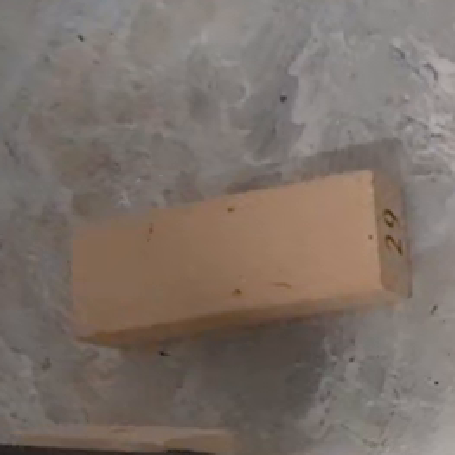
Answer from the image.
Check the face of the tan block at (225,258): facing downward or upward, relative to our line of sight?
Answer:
Up
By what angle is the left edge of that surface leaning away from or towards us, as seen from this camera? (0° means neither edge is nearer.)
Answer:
Away by 34 degrees
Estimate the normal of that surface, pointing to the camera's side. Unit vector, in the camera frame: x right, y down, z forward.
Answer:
[-0.55, -0.21, -0.81]
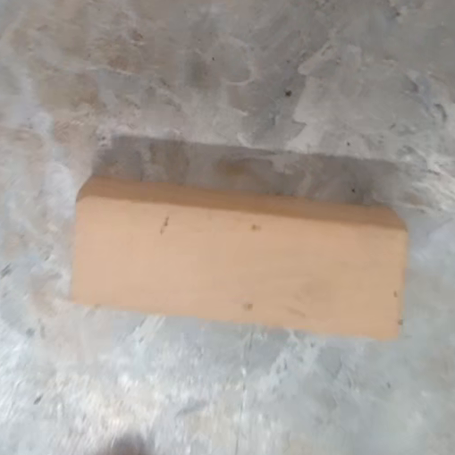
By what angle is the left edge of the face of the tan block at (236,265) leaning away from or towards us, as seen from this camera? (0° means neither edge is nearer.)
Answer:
Towards by 1 degree
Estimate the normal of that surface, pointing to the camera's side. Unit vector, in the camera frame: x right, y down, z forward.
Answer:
[0.00, 0.33, -0.94]
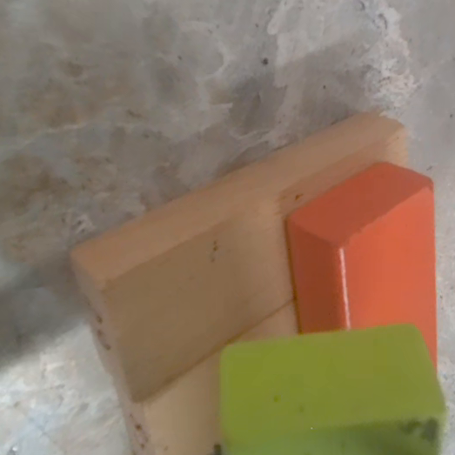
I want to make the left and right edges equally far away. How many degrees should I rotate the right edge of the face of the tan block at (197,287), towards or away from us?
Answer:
Turn it towards us by 35 degrees
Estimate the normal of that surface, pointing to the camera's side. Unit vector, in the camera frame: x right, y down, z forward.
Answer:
[0.56, 0.34, -0.75]
